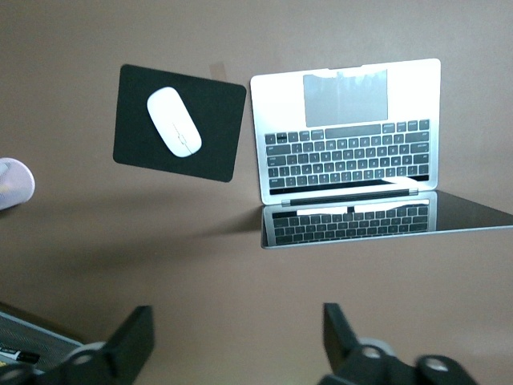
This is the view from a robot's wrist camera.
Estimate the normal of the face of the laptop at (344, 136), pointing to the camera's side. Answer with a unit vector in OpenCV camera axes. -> [-0.01, 0.20, -0.98]
